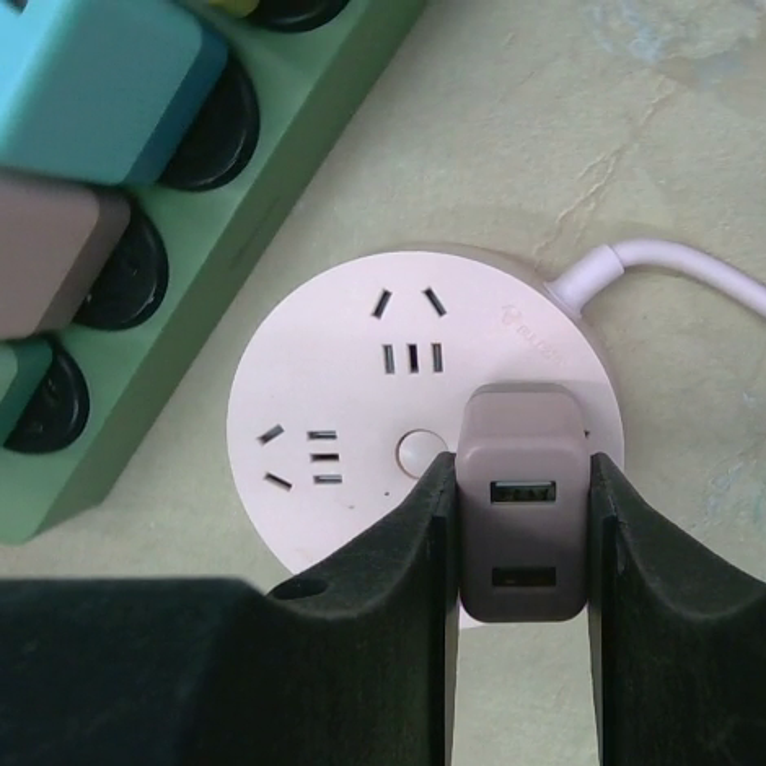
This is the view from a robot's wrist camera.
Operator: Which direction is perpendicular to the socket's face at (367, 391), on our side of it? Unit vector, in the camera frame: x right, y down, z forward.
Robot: [-0.28, 0.28, -0.92]
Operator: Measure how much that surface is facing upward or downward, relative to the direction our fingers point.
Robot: Up by 34 degrees.
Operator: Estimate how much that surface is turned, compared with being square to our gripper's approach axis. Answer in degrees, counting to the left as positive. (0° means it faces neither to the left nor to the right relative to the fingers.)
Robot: 4
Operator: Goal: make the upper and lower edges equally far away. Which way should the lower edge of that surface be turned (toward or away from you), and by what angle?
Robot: Turn it toward me by 18 degrees.
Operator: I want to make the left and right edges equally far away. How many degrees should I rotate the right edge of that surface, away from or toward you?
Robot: Turn it away from me by 18 degrees.
